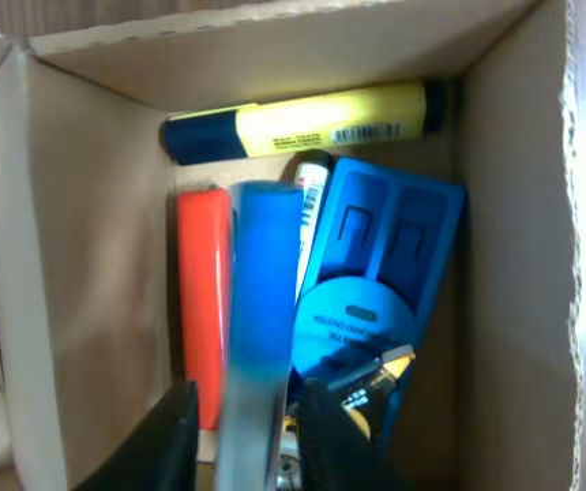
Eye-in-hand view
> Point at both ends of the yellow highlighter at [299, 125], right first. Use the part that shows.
[446, 106] and [164, 143]
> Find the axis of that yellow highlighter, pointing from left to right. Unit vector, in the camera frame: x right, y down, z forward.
(0.99, -0.07, -0.14)
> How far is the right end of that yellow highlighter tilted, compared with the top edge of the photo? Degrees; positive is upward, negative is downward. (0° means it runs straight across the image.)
8
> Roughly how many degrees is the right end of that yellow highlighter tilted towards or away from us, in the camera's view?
6° towards
